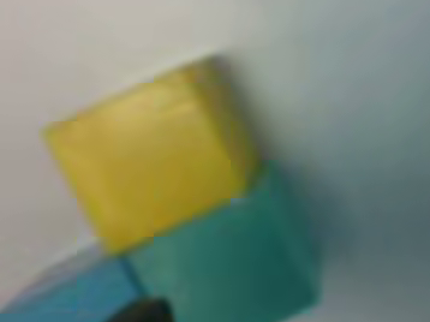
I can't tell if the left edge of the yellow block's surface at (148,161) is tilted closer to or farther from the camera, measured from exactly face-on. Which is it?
farther from the camera

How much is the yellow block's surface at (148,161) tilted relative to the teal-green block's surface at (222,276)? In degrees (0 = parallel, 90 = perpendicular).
3°

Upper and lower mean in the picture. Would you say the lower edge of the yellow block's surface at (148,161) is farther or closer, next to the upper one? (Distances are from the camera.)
farther

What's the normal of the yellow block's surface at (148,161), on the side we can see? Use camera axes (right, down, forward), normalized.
x=-0.13, y=0.18, z=-0.97

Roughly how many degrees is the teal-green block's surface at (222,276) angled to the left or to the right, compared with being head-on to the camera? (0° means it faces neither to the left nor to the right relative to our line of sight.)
to the left by 6°

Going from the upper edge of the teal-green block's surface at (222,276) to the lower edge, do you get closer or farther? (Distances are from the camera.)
farther

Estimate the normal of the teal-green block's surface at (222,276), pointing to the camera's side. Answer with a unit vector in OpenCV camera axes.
x=-0.11, y=0.14, z=-0.98

